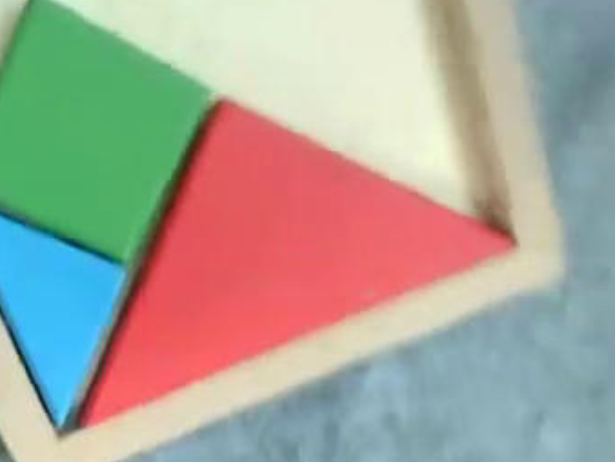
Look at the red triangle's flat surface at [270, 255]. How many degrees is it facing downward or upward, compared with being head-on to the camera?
7° downward
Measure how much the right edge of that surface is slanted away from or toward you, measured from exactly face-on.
17° away from me
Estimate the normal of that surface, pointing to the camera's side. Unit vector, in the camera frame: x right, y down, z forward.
x=0.34, y=0.09, z=-0.94
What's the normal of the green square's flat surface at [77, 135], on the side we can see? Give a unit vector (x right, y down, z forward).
x=0.34, y=0.07, z=-0.94
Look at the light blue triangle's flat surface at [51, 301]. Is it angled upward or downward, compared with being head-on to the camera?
downward
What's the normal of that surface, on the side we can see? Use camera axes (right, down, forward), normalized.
x=0.35, y=0.08, z=-0.94
